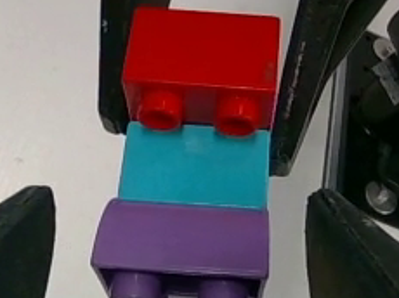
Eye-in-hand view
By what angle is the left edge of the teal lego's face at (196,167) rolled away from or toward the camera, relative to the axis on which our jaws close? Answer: away by 4°
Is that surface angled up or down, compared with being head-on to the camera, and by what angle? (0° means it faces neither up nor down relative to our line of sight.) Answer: up by 18°
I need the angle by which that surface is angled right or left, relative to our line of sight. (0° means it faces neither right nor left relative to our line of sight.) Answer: left by 4°
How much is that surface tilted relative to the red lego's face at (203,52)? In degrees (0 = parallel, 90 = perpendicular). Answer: 8°
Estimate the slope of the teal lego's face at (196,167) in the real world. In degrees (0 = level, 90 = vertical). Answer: 28°
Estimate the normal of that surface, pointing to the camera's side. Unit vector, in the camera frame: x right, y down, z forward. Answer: x=-0.07, y=-0.33, z=-0.94
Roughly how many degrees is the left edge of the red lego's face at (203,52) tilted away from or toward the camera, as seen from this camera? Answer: 0°
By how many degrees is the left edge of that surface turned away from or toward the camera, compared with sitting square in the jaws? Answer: 0°
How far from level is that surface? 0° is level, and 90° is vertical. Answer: 23°
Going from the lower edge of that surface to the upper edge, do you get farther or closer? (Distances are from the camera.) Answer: farther
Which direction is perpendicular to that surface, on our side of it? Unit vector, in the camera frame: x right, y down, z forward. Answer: x=-0.01, y=-0.45, z=-0.89
